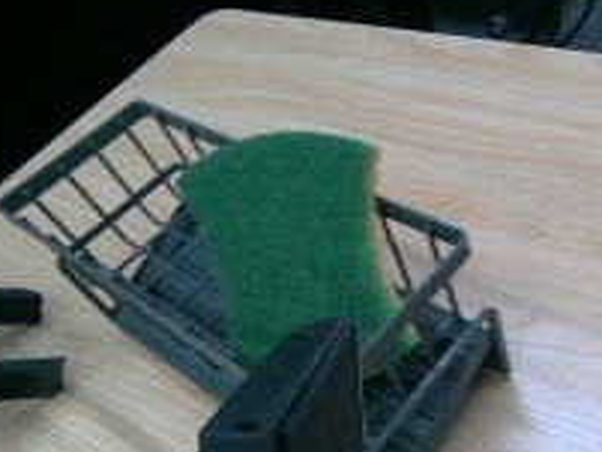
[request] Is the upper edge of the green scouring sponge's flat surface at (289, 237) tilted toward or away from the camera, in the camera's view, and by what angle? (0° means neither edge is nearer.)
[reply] Toward by 3°
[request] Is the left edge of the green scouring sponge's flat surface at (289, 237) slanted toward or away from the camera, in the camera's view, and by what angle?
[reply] Away by 24°
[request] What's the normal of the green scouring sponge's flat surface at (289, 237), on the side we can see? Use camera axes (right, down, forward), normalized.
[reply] (-0.39, 0.04, -0.92)
